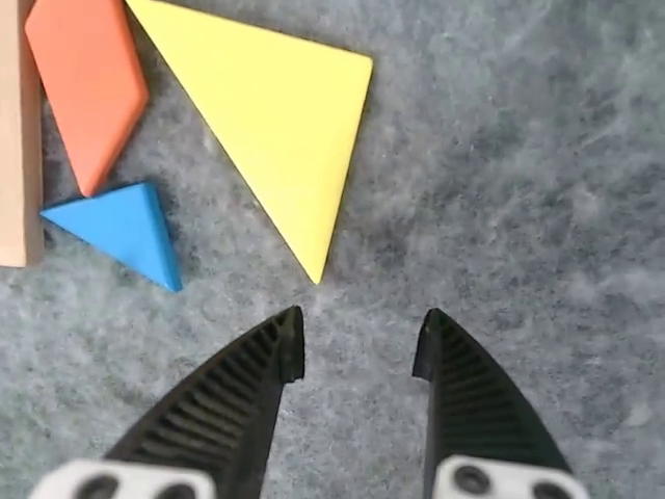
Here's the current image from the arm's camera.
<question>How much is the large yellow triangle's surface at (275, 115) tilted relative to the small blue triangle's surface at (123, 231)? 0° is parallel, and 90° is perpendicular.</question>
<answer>4 deg.</answer>
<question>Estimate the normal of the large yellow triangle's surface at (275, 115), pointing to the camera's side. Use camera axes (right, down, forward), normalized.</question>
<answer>x=-0.04, y=0.25, z=-0.97</answer>
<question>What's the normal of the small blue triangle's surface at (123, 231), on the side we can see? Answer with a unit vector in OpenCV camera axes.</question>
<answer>x=-0.07, y=0.20, z=-0.98</answer>
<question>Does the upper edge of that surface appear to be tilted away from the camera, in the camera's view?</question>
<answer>No.</answer>
